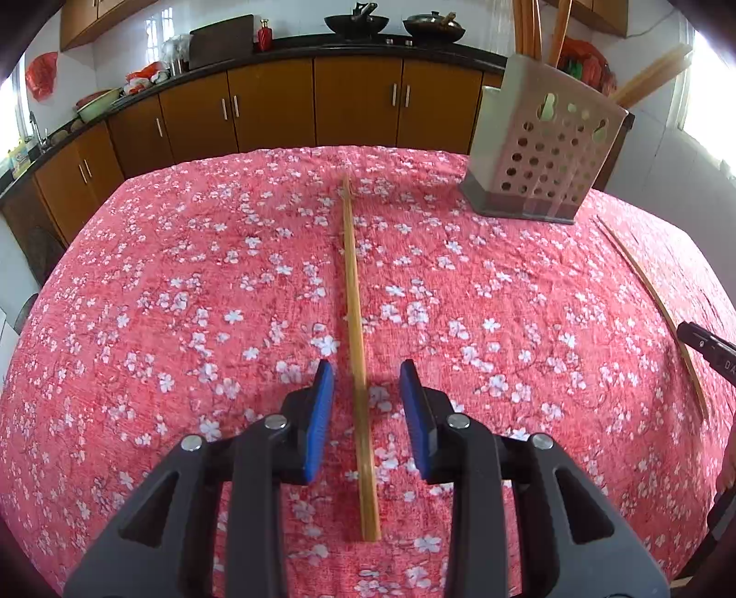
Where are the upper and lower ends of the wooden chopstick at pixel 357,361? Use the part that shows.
345,177 and 373,542

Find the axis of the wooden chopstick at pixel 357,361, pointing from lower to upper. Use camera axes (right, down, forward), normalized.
[-0.09, -0.78, 0.62]

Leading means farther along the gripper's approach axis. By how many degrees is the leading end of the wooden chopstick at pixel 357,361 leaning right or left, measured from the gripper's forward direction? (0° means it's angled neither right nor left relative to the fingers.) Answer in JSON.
{"direction": "left", "degrees": 6}

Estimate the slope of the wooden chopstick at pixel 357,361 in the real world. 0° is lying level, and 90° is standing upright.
0 degrees

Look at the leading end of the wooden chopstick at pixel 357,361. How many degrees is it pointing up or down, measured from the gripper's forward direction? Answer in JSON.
{"direction": "up", "degrees": 36}

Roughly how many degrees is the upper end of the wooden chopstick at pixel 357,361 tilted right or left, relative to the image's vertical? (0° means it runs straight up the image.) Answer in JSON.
{"direction": "left", "degrees": 4}

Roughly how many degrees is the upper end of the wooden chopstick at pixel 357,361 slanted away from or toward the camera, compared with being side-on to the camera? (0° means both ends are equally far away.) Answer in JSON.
{"direction": "away", "degrees": 42}

